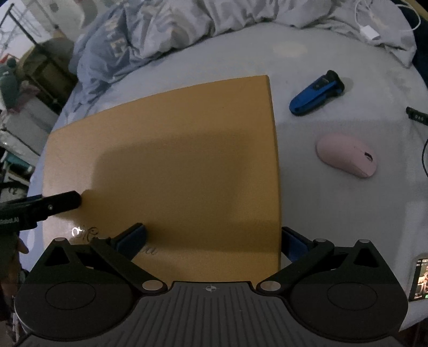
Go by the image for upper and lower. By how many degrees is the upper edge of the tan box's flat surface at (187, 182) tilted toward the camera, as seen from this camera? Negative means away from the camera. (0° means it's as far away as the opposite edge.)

-8

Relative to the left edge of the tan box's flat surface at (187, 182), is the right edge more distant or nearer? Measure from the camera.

Nearer

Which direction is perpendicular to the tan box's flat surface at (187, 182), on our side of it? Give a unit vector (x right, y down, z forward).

(-0.25, -0.16, -0.95)

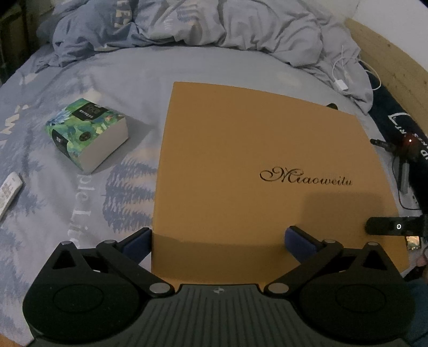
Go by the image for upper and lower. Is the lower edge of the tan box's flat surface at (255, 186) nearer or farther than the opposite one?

Nearer

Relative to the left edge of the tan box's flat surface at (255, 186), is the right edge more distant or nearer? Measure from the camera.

More distant

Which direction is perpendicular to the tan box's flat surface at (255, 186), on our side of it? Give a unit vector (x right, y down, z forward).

(0.16, -0.50, -0.85)

